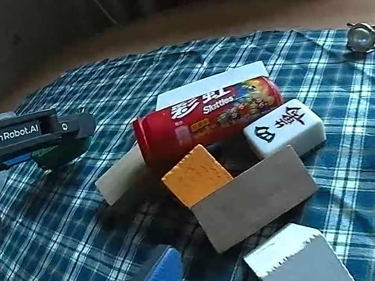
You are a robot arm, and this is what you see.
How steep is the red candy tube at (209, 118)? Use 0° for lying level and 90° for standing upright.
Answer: 7 degrees
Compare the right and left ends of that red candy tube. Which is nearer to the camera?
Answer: left
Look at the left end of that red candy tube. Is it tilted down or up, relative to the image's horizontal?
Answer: down
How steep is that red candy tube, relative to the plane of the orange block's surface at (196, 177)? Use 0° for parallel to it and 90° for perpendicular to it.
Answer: 7 degrees
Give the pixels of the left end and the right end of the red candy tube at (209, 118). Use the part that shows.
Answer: (140, 149) and (279, 89)
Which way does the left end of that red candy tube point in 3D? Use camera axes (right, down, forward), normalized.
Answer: [-0.91, 0.41, -0.08]
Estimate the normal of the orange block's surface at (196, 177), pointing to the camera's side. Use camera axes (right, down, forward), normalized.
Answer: [0.08, -0.31, -0.95]
